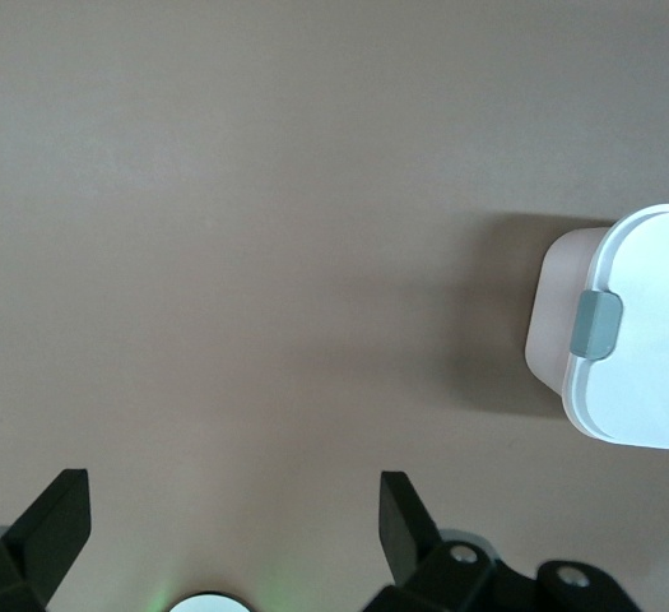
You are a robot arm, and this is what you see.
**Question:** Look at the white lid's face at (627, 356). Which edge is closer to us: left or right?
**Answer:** left

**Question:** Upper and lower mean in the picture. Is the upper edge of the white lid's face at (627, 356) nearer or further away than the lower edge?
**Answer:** nearer

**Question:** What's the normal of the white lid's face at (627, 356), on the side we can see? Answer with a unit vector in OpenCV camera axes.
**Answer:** (0.18, 0.20, -0.96)

